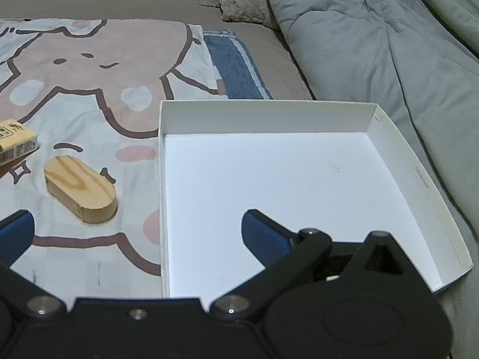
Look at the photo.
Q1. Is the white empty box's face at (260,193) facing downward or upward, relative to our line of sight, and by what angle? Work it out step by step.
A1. Normal (right, down, forward): (0.20, -0.65, -0.74)
Result: up by 39°

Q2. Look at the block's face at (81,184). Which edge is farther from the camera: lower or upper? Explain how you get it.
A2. Normal (right, down, forward): (0.24, -0.69, -0.69)
Result: upper

